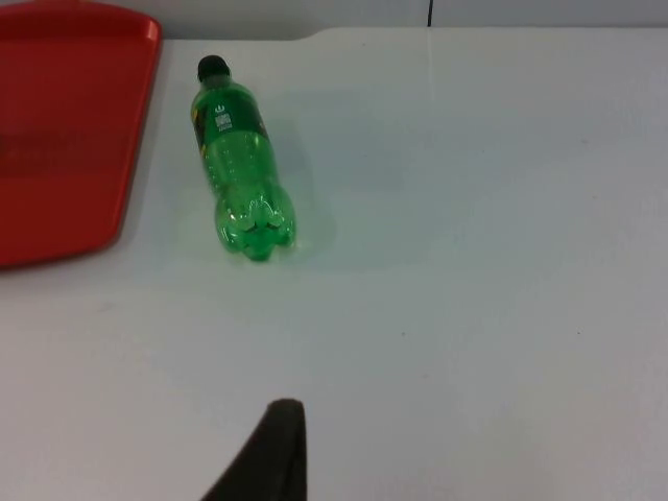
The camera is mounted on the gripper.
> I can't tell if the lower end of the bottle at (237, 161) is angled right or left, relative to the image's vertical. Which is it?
Right.
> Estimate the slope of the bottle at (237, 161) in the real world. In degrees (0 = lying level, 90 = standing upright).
8 deg.
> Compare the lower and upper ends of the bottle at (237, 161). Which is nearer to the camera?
The lower end.
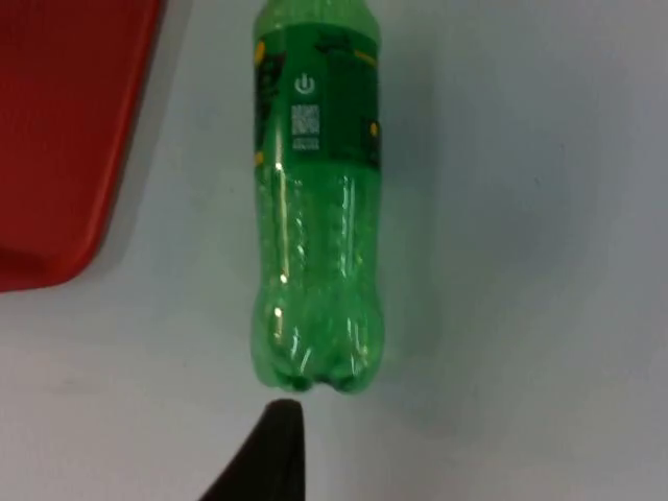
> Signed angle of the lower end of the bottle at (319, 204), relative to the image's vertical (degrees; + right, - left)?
-1
